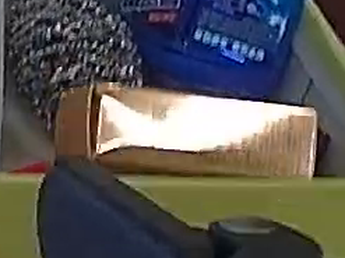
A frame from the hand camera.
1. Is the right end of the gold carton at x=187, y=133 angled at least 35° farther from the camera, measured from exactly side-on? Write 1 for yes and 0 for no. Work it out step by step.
Ends: right x=317, y=143; left x=56, y=122
Axis, left to right (right, down, forward): (0.90, 0.09, 0.43)
Result: 0
